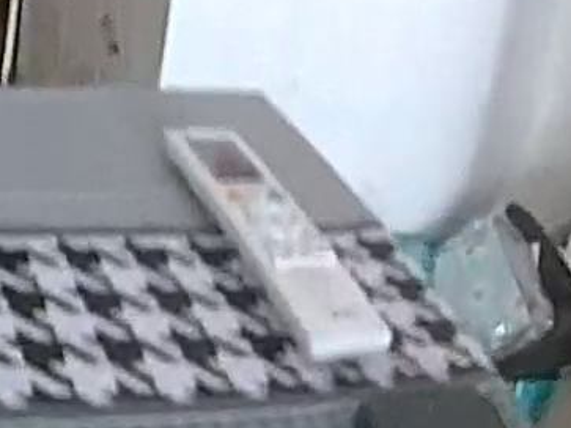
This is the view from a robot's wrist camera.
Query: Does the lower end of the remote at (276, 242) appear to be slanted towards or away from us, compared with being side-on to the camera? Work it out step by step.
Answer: Ends: lower (368, 372); upper (176, 119)
Axis, upper to lower (right, down, forward): x=0.49, y=0.52, z=-0.70
Result: towards
